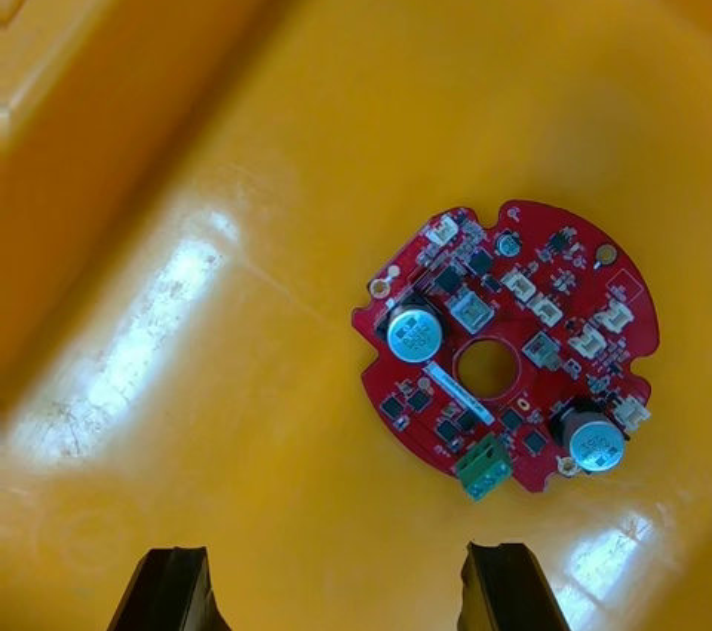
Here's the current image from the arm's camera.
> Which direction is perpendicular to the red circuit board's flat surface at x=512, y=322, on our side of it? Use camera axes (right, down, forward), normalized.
[-0.07, 0.22, -0.97]
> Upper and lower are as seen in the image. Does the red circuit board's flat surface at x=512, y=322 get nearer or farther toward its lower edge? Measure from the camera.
farther
